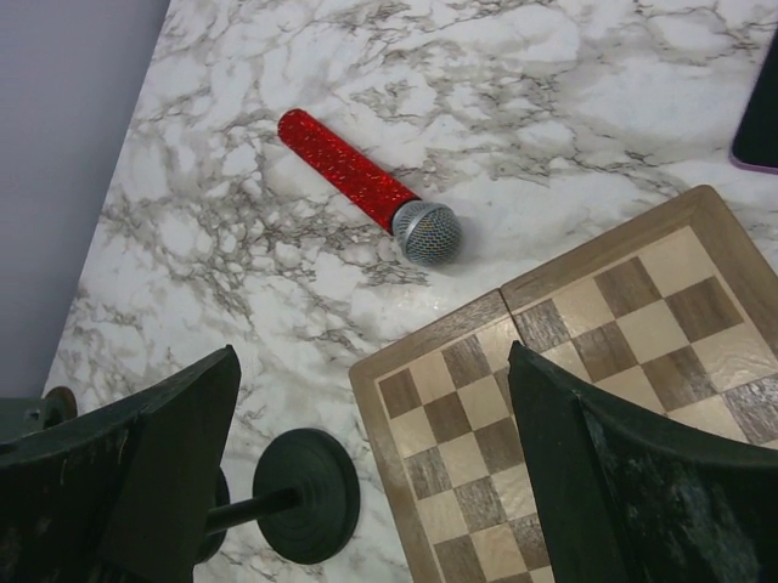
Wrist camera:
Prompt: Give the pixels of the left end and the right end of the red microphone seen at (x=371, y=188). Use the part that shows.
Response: (x=282, y=116) and (x=455, y=255)

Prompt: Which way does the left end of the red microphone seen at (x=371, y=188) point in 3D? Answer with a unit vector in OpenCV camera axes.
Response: (-0.59, -0.58, 0.56)

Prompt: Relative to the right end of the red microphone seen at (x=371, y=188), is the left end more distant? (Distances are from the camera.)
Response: Yes

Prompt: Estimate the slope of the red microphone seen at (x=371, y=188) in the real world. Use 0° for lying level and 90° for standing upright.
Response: 4 degrees

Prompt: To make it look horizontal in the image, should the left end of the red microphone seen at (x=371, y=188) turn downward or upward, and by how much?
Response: Turn it 39 degrees down

